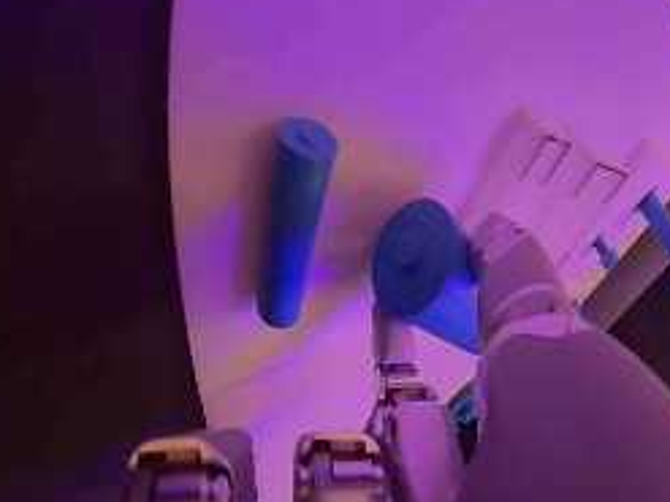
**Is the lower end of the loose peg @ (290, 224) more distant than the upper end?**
yes

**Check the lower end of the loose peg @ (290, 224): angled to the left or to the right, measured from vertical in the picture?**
to the left

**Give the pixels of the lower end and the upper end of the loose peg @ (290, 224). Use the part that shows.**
(276, 327) and (311, 120)

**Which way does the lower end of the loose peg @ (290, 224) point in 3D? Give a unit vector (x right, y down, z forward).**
(-0.23, 0.74, 0.63)

